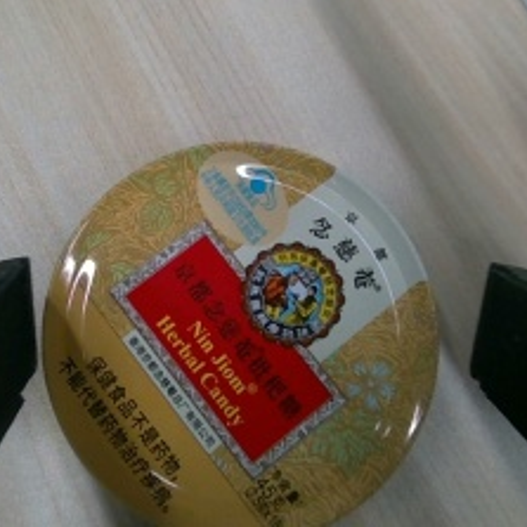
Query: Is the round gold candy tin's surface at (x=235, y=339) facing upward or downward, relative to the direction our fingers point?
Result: Up.
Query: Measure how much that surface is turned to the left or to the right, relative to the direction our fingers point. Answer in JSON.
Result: {"direction": "right", "degrees": 2}
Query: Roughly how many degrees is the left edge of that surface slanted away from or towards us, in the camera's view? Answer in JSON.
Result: {"direction": "towards", "degrees": 6}
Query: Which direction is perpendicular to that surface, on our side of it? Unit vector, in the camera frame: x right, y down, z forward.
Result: [0.15, -0.10, -0.98]
